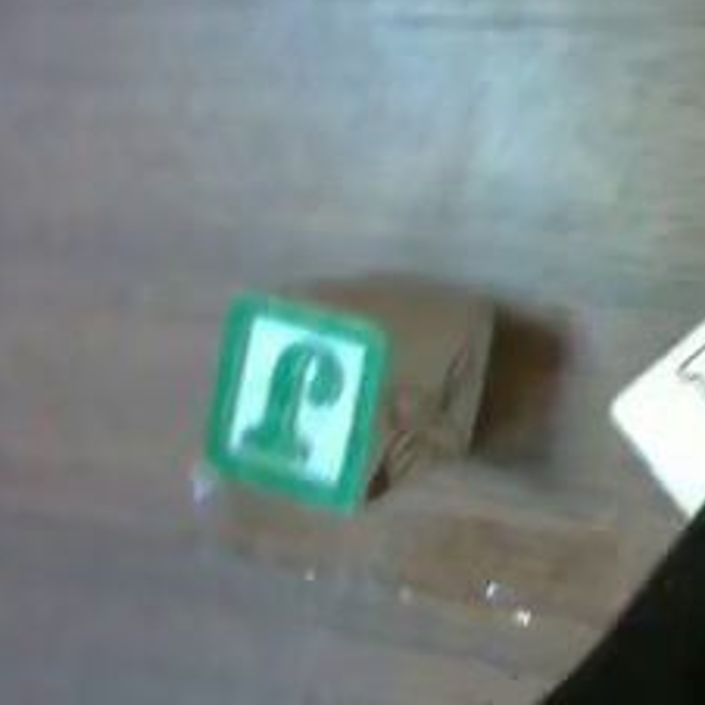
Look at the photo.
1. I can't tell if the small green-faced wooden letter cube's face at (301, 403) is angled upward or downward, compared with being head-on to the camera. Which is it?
down
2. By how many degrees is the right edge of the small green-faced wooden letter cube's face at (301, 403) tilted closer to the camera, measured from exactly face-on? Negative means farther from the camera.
40
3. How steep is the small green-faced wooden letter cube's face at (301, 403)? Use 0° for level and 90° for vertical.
2 degrees
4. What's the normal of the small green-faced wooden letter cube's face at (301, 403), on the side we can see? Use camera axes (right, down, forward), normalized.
[-0.60, 0.12, -0.79]
